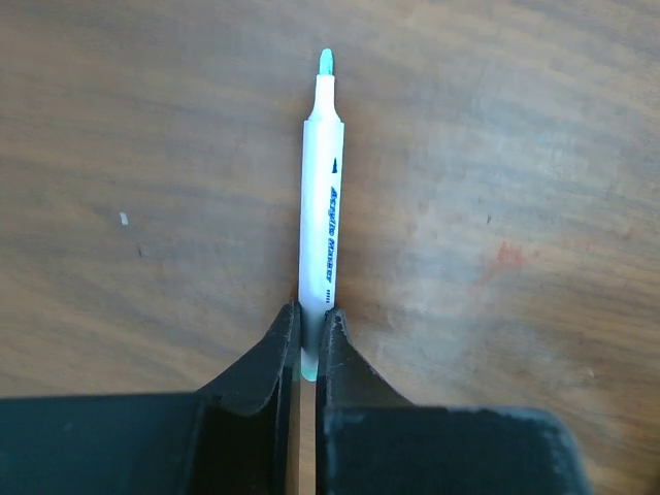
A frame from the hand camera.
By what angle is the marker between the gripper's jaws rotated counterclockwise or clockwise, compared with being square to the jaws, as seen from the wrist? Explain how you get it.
Ends: upper (329, 49); lower (309, 381)
Axis, lower to upper (right, down, forward): x=0.06, y=-0.97, z=-0.23
Fingers: x=0.00, y=-0.74, z=0.67
Result: 4 degrees clockwise
